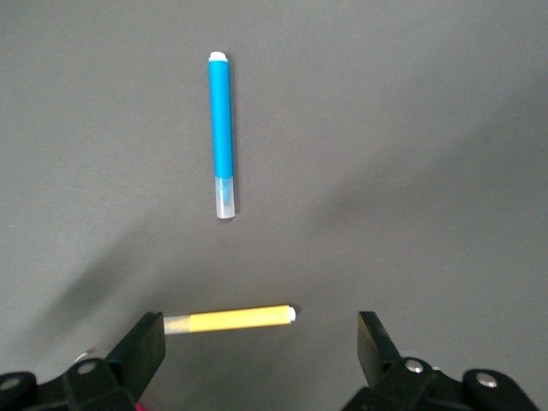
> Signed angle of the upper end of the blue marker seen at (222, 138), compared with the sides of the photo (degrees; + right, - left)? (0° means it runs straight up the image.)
-3
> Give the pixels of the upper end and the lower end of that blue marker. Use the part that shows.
(217, 51) and (226, 218)
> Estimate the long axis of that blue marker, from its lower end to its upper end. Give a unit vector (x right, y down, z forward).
[-0.02, -0.97, -0.22]
